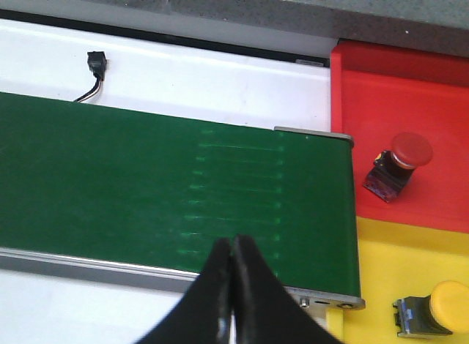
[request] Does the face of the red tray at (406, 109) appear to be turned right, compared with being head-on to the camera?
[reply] Yep.
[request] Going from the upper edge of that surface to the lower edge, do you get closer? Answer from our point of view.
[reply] Yep.
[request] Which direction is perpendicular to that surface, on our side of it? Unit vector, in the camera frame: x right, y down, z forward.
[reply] [0.08, -0.52, -0.85]
